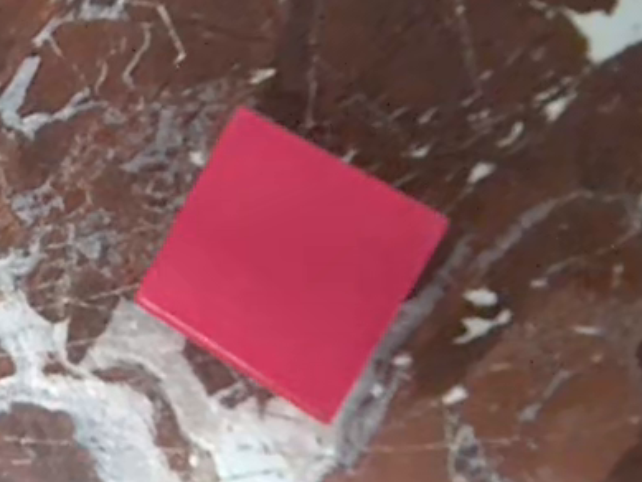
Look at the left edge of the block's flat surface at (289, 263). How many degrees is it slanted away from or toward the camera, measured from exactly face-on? away by 3 deg
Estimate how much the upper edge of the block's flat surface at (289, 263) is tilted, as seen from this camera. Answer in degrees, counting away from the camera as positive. -4
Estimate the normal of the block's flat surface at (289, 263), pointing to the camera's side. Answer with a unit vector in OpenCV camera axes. x=-0.03, y=0.05, z=-1.00
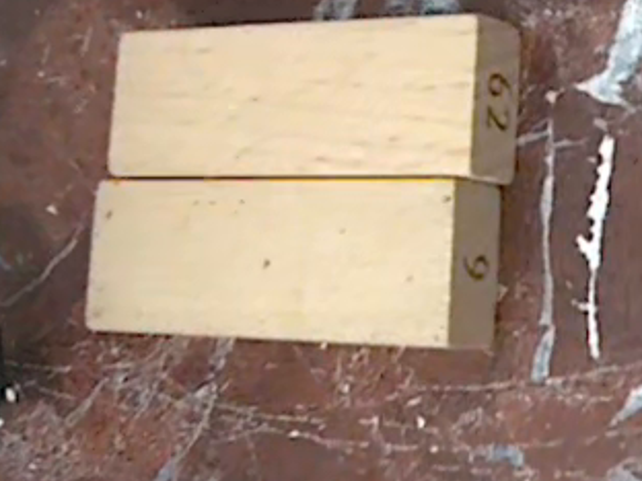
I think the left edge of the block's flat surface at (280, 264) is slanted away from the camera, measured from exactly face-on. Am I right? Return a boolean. true
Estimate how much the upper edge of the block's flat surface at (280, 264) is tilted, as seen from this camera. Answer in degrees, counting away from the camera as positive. 4
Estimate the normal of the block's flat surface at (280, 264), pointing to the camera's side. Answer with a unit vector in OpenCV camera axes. x=-0.61, y=-0.07, z=-0.79
